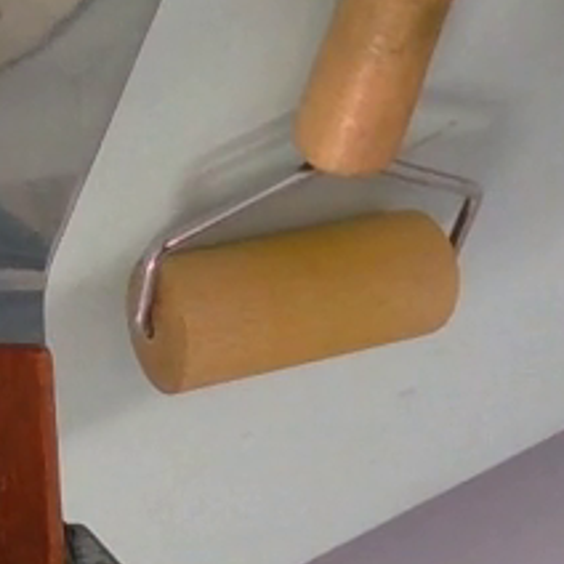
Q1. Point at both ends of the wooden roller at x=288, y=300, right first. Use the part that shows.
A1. x=456, y=262 and x=132, y=336

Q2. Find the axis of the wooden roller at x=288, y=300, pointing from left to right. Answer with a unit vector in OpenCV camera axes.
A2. (0.84, -0.18, 0.51)

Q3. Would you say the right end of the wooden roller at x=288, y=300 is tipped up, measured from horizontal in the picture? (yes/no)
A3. yes

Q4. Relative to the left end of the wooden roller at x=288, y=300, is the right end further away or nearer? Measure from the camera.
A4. further away

